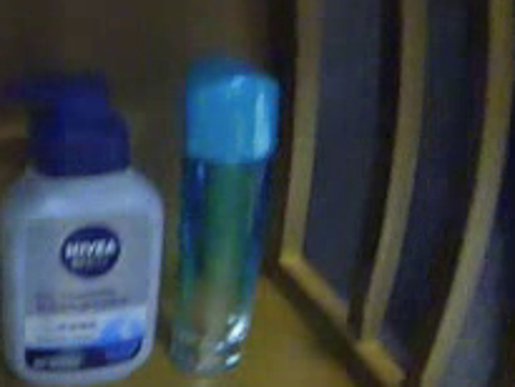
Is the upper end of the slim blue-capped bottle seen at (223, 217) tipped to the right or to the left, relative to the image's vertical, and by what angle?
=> 5 degrees right
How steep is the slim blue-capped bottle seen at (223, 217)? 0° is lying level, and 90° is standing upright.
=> 89 degrees
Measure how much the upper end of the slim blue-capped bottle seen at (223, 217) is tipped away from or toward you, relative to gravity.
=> 0 degrees
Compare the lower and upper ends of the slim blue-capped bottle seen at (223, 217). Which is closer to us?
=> upper
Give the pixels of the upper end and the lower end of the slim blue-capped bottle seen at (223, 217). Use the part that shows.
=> (229, 59) and (199, 374)
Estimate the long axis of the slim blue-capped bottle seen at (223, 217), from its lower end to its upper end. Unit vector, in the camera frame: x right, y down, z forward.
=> x=0.11, y=-0.90, z=-0.42
